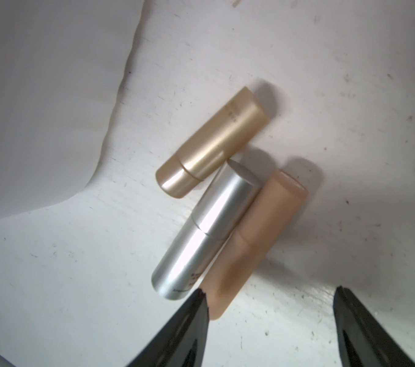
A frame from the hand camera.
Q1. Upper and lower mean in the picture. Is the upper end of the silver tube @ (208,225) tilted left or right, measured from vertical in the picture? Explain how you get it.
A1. Ends: upper (246,168); lower (160,295)
Result: Right

